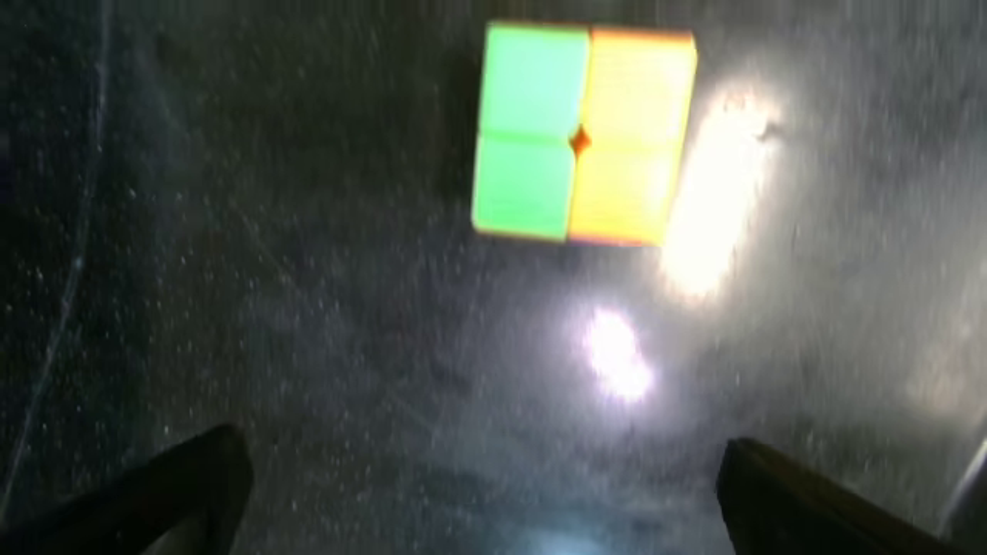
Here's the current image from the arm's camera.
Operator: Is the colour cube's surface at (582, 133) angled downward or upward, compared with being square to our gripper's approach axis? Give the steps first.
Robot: Normal (right, down, forward): [-0.09, 0.25, -0.97]
Fingers: [0.01, -0.47, 0.88]
Result: Upward.
